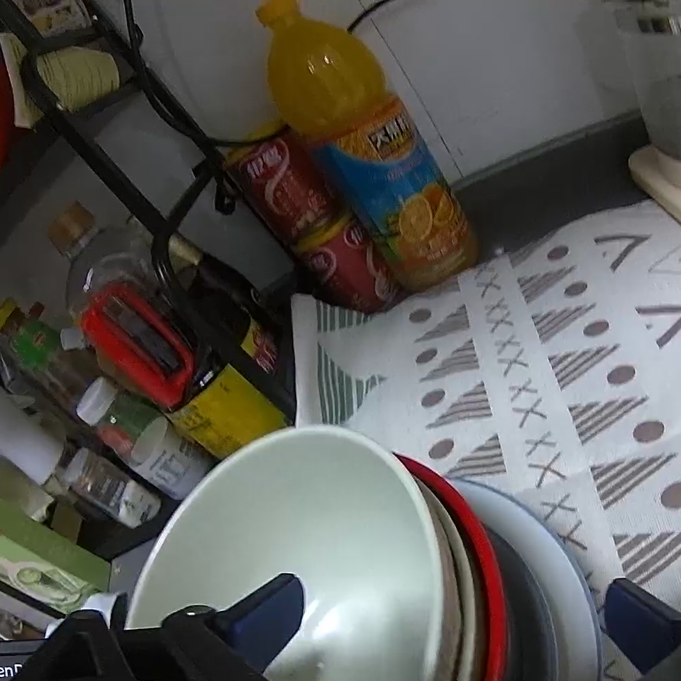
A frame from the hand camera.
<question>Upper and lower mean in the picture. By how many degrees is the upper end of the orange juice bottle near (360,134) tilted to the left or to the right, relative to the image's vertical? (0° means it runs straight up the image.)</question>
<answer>33° to the left.</answer>
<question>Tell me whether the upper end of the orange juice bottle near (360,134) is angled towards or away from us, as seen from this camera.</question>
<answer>Towards us.</answer>
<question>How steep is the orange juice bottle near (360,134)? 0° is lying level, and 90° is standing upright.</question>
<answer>84°.</answer>
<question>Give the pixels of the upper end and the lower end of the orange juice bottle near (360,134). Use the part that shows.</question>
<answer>(267,0) and (448,276)</answer>
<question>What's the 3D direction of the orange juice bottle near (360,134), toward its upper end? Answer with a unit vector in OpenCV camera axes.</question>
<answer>[-0.57, -0.71, -0.42]</answer>
